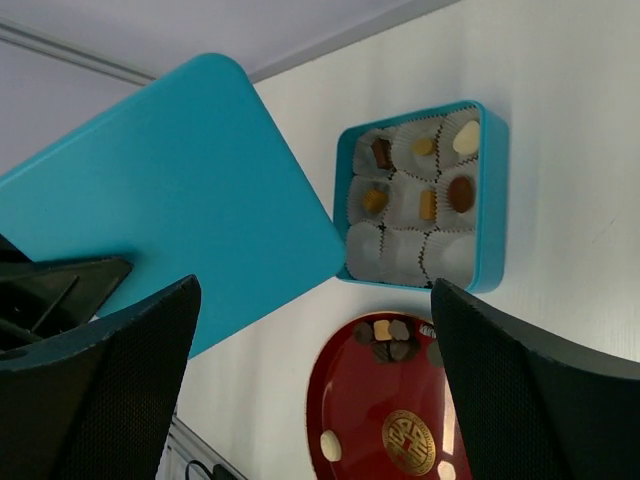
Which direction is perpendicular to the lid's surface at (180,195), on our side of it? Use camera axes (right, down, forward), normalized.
(0.23, 0.40, -0.89)
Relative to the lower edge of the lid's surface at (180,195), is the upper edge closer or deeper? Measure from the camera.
Closer.
